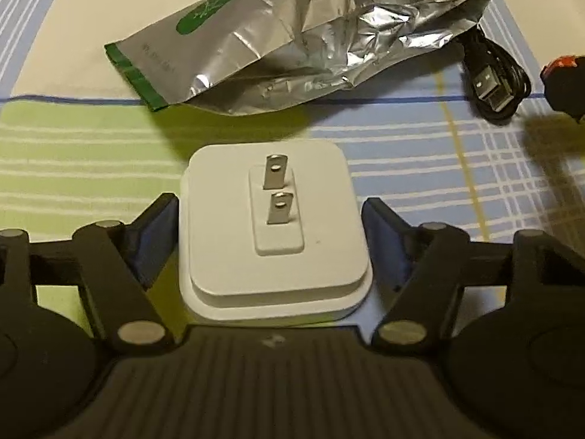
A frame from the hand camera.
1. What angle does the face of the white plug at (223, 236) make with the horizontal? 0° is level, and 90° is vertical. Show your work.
Normal (right, down, forward): [0.09, -0.44, -0.89]
Up: [0.11, -0.40, -0.91]
Result: 3 degrees.
